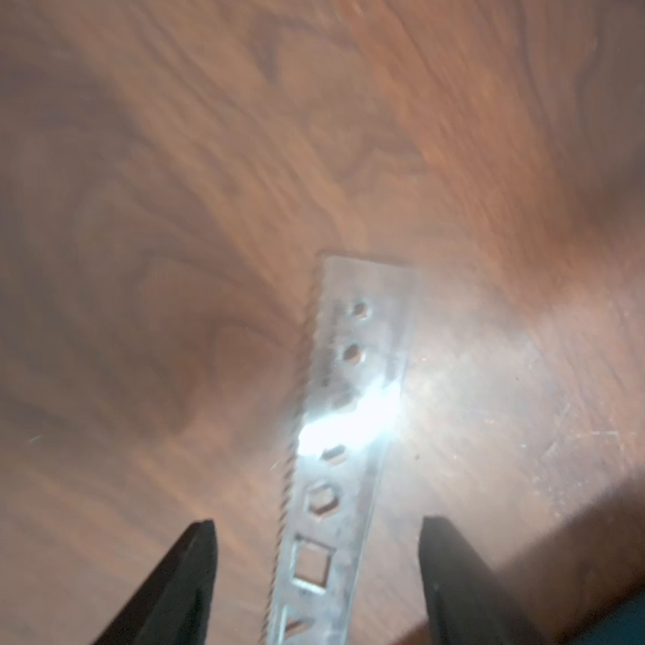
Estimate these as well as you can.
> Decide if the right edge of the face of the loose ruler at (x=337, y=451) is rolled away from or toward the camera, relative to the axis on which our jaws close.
Away from the camera.
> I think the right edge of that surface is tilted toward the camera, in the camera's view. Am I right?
No.
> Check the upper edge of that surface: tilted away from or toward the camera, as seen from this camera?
Toward the camera.
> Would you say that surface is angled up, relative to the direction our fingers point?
Yes.
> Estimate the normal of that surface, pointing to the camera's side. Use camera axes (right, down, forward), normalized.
x=0.14, y=0.27, z=-0.95
